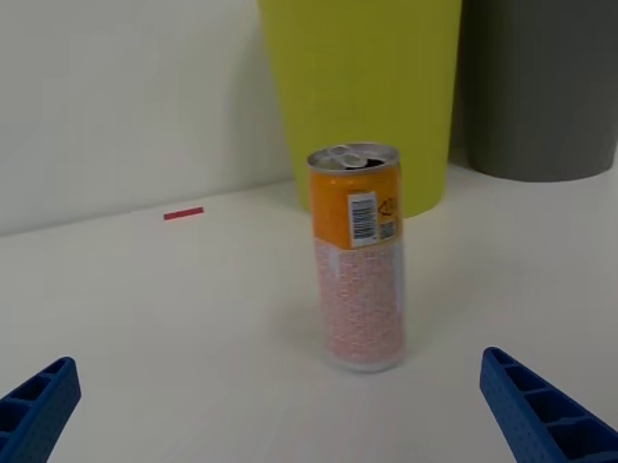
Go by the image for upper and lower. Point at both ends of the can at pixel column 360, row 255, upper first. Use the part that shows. column 350, row 143 and column 370, row 371
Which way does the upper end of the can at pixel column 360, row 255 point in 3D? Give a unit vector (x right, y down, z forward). [-0.11, -0.91, -0.41]
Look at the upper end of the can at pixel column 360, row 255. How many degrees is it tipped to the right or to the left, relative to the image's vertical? 5 degrees to the left.
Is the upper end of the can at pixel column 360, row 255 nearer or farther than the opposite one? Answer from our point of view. Nearer.
